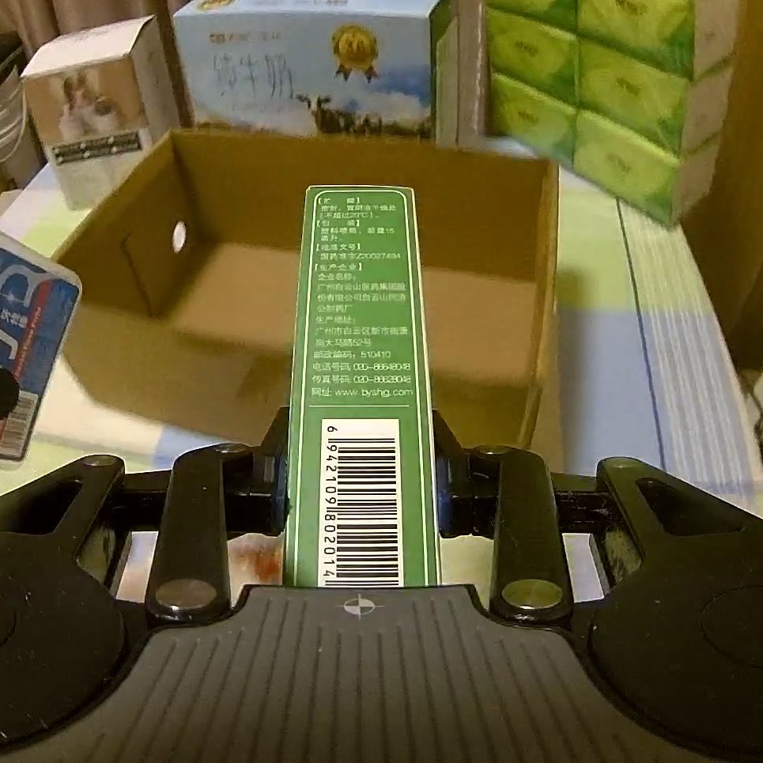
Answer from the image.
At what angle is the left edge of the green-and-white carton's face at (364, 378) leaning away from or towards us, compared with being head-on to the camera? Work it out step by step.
Normal (right, down, forward): (0.00, -0.48, -0.87)
Result: away from us by 2 deg
